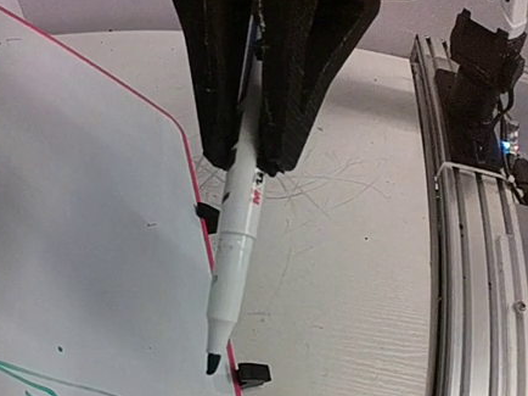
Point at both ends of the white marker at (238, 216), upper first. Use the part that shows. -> (258, 58) and (215, 374)
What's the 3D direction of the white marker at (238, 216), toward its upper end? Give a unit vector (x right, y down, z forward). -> x=0.13, y=-0.97, z=0.21
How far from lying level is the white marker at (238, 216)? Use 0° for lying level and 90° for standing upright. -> 29°
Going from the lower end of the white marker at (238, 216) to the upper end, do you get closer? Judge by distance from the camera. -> no
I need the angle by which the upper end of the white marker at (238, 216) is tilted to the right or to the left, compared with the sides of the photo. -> right by 8°
